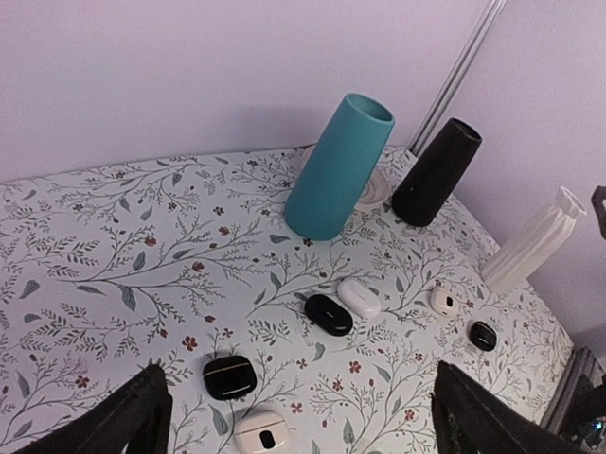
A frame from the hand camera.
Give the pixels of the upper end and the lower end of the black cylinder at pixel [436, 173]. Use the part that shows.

[468, 125] and [403, 221]

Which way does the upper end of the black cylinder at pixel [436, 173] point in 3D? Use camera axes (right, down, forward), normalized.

x=0.33, y=-0.68, z=-0.65

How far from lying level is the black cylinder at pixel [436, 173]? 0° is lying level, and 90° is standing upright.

88°.

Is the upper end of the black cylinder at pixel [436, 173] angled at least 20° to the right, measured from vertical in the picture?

Yes.

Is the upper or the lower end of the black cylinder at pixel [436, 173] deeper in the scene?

Lower.

